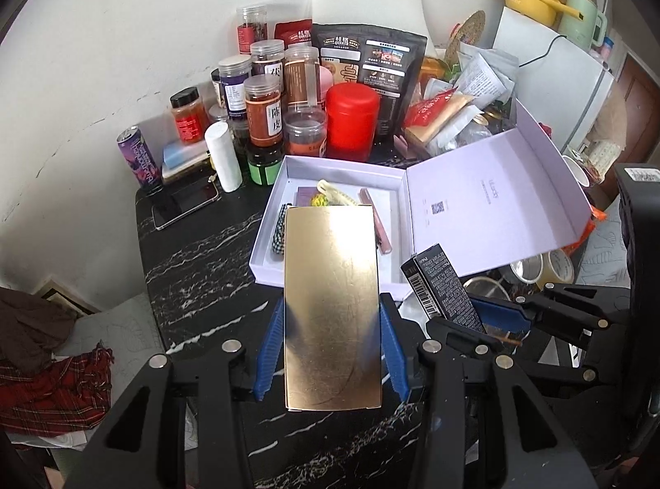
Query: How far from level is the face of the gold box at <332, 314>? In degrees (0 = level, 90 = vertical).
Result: 16 degrees
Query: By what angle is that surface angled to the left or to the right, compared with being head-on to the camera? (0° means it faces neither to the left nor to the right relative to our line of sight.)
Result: Right by 2 degrees
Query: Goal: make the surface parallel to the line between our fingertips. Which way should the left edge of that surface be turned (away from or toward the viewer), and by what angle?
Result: 0 degrees
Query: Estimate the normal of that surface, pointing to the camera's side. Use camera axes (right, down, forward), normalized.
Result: (0.02, -0.25, -0.97)
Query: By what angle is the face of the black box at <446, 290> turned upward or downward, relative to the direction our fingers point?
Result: Up by 39 degrees
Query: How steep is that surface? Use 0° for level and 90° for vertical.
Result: 14 degrees
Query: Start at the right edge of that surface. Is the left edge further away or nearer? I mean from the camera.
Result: Nearer
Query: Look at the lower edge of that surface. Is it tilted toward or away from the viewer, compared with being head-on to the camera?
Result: Toward
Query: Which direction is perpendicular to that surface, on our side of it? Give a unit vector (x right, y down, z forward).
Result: (0.21, -0.34, -0.92)
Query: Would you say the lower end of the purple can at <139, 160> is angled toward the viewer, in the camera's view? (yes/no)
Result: No
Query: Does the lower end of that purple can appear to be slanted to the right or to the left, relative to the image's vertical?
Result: Right
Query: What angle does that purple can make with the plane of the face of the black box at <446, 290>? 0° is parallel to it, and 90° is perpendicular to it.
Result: 74 degrees
